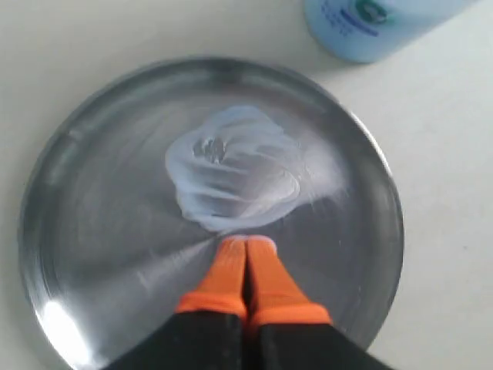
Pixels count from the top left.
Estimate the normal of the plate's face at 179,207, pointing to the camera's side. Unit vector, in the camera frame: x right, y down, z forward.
(0.07, 0.06, -1.00)
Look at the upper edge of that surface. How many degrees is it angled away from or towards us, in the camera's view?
Towards by 7 degrees
